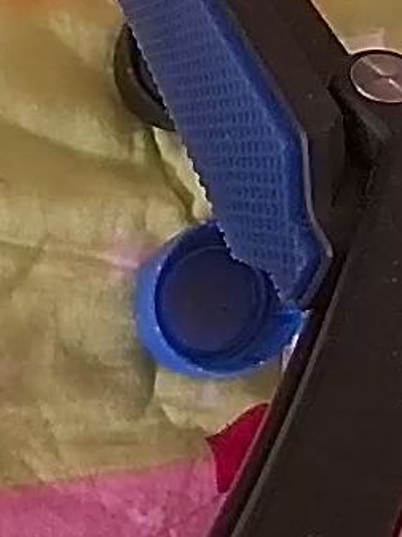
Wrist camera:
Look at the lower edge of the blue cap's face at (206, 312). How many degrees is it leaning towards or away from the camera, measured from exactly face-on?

0°

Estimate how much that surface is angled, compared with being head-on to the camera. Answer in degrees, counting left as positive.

-30

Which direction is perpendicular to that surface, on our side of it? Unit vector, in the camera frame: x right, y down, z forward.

[0.49, -0.04, -0.87]

